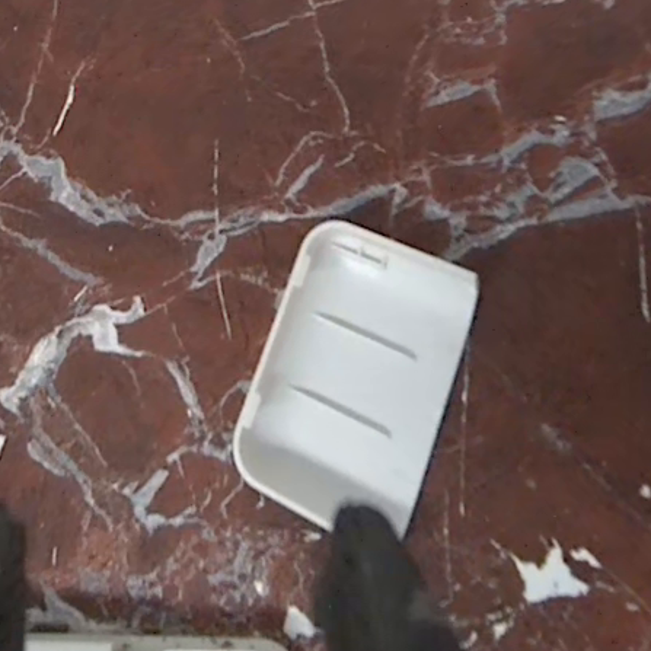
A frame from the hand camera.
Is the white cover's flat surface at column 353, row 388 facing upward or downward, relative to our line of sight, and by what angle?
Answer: Down by 3°.
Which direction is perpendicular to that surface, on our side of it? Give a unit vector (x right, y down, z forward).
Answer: [-0.03, 0.00, -1.00]
